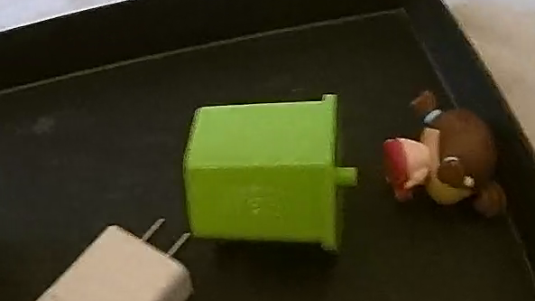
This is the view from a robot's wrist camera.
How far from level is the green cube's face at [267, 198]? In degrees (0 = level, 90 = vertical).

66°

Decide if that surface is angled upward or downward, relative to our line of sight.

Downward

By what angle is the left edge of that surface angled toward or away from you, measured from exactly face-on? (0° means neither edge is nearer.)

12° away from me

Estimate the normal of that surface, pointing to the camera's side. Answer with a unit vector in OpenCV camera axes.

x=-0.19, y=0.34, z=-0.92

